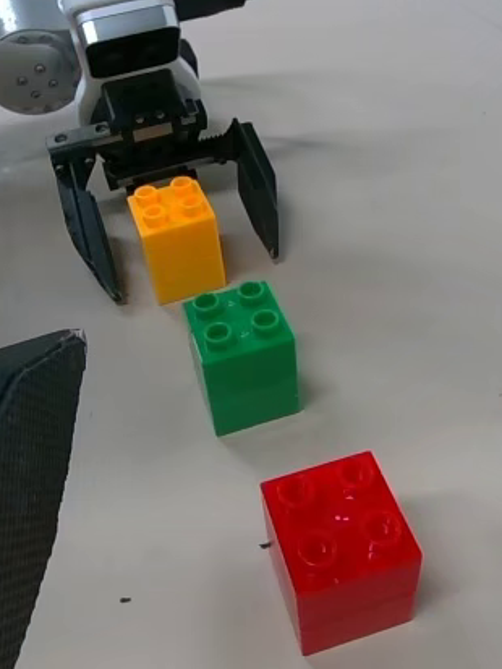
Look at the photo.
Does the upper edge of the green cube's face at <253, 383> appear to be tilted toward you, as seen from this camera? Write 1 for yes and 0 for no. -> 1
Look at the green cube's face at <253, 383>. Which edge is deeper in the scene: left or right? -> The right edge
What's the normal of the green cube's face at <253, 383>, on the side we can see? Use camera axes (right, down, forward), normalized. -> (0.29, 0.67, -0.68)
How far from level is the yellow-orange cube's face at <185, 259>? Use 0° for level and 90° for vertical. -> 90°
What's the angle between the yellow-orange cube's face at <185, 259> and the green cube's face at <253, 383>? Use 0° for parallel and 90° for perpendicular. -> 0°
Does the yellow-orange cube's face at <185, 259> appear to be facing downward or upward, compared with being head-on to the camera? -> Downward
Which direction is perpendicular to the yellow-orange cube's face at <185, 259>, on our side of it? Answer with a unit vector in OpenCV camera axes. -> (0.29, 0.67, -0.69)
